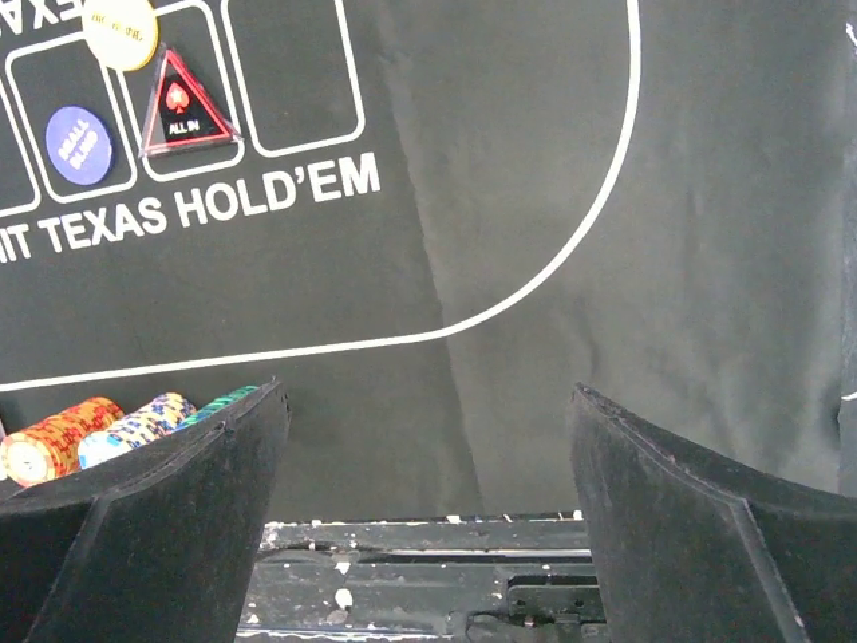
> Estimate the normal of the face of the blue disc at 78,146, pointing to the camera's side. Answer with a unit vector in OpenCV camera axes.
[-0.19, 0.27, -0.94]
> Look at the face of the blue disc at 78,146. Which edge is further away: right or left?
left
